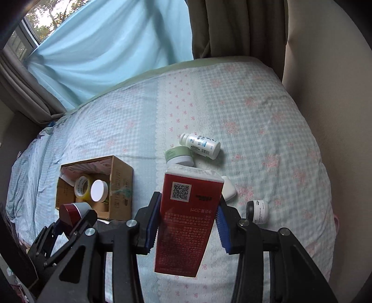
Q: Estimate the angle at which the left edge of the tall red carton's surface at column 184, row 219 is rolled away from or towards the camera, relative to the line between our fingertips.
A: 2° away
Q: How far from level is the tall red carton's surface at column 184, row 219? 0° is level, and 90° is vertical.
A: 26°
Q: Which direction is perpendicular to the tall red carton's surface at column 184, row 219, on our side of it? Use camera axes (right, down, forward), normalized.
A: x=-0.03, y=-0.03, z=-1.00
